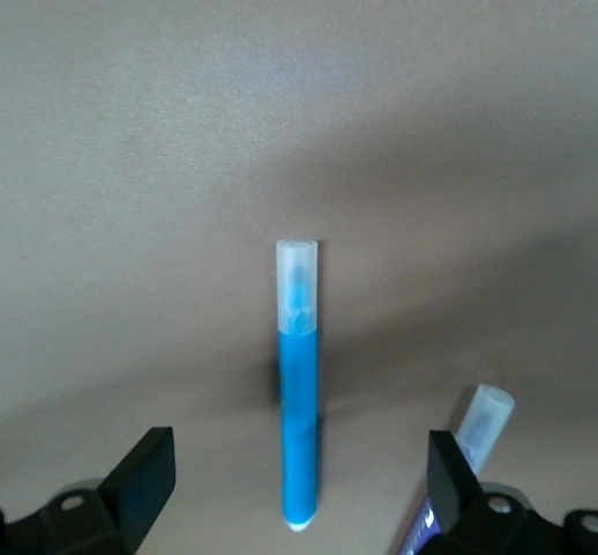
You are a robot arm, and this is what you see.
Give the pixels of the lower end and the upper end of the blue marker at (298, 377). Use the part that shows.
(300, 531) and (296, 241)

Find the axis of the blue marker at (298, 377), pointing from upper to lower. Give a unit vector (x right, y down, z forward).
(0.01, 0.96, 0.27)

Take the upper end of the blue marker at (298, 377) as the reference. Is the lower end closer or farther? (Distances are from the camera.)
Farther.

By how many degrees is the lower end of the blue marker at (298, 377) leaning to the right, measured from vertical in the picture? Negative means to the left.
1

